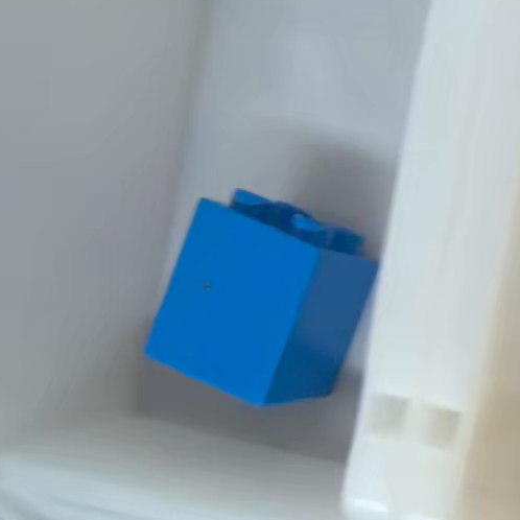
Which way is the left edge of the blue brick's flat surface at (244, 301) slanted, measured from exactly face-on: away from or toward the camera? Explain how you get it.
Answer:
Normal (right, down, forward): [-0.54, -0.09, -0.84]
Result: Away.
